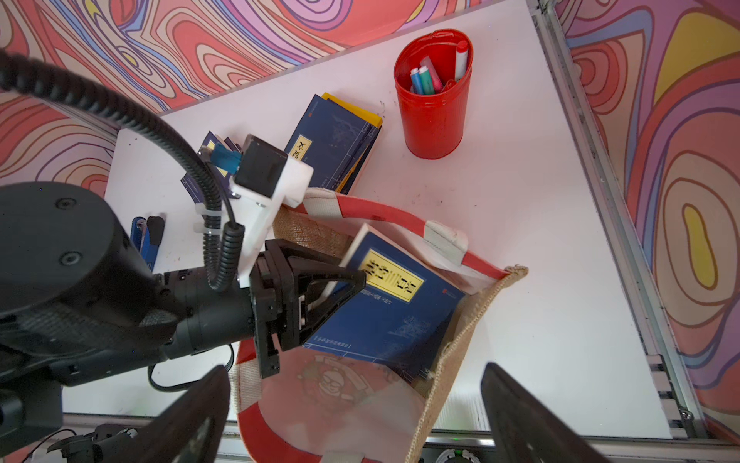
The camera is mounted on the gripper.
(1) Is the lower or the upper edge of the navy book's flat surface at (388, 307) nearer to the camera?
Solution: The upper edge.
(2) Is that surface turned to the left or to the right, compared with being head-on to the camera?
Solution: To the right.
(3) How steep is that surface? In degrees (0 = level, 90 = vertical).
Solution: 57°.
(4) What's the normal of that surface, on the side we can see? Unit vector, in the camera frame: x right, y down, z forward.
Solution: [0.32, 0.51, -0.80]
